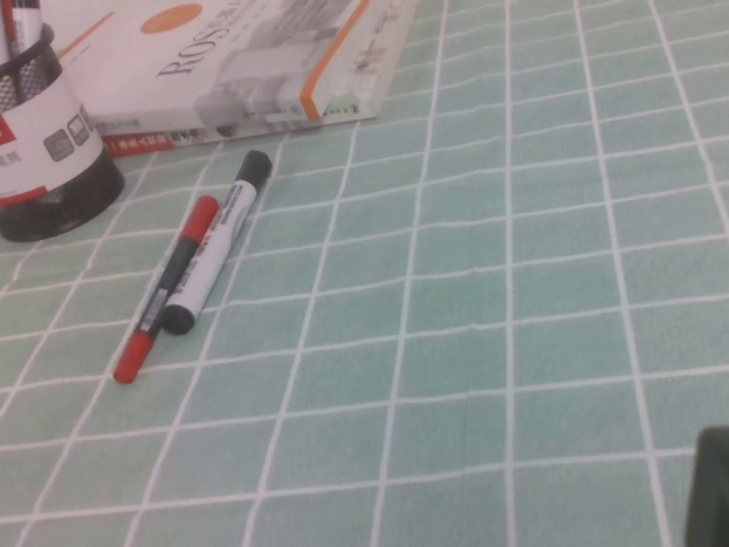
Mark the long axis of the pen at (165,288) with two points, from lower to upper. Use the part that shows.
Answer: (119,383) and (209,196)
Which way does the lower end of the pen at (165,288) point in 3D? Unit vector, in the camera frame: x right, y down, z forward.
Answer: [-0.19, 0.70, -0.69]
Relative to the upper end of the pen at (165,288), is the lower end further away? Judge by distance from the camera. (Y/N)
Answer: N
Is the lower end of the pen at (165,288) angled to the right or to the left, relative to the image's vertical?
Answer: left
